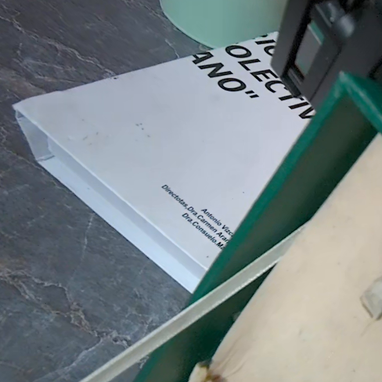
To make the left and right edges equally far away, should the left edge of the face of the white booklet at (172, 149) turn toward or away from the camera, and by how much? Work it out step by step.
Normal (right, down, forward): [-0.02, -0.60, -0.80]
Result: turn it 2 deg toward the camera
